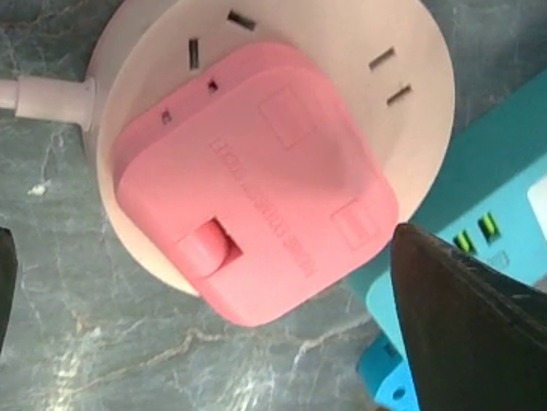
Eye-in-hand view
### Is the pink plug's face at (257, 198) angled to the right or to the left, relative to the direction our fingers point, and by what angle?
13 degrees to the right

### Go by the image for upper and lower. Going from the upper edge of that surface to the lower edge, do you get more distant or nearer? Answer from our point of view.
more distant

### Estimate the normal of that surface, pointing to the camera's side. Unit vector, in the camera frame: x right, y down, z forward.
x=0.29, y=0.51, z=-0.81

